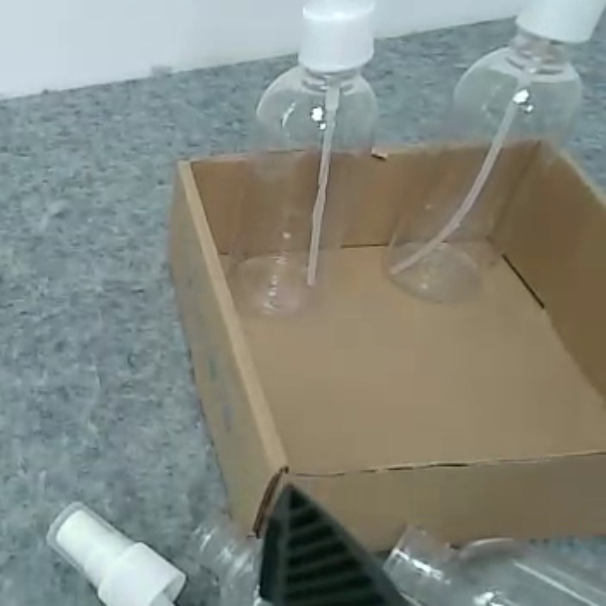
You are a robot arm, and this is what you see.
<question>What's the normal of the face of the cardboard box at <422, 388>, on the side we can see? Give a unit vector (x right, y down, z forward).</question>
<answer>x=0.18, y=-0.73, z=-0.66</answer>
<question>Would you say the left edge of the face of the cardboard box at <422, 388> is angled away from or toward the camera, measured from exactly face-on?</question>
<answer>toward the camera</answer>
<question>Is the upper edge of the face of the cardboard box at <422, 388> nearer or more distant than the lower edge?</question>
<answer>more distant</answer>
